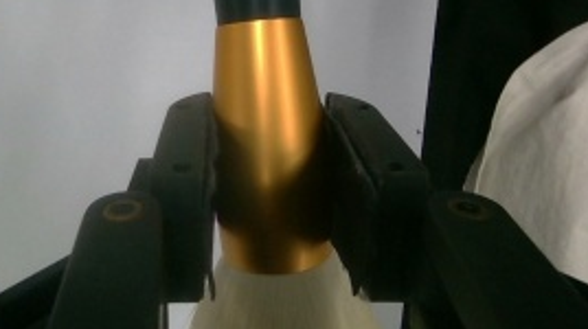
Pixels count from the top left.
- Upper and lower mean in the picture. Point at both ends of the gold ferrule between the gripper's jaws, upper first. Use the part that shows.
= (263,21) and (276,272)
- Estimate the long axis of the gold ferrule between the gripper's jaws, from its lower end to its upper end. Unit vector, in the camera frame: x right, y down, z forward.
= [-0.04, -0.98, -0.21]
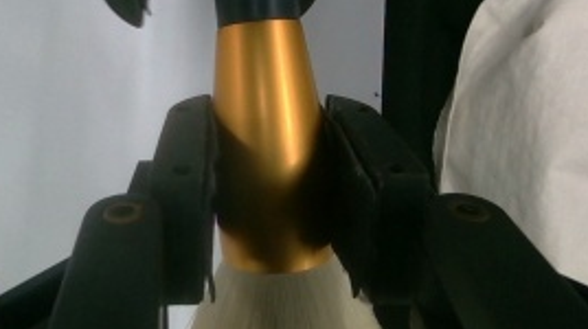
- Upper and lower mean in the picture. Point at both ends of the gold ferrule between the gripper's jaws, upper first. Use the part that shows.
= (263,21) and (273,271)
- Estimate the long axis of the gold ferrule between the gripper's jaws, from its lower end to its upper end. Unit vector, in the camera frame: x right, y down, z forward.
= [-0.04, -1.00, -0.05]
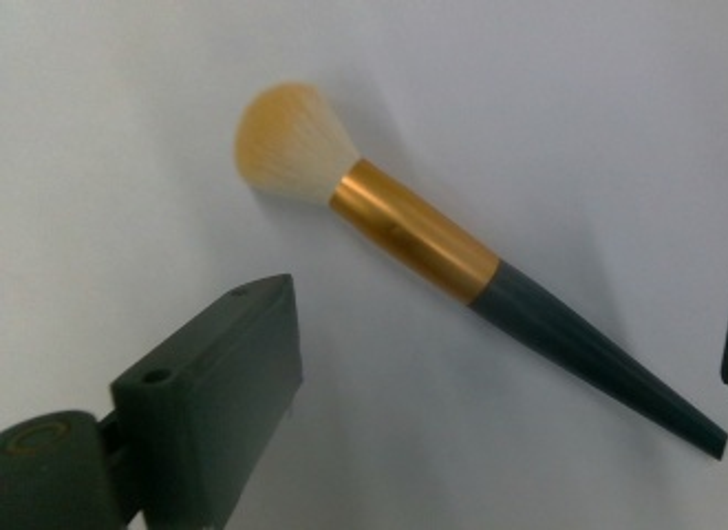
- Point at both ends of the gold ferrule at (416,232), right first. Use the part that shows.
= (487,285) and (342,178)
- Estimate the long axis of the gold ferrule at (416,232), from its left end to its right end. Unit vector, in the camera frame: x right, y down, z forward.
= [0.81, 0.58, 0.06]
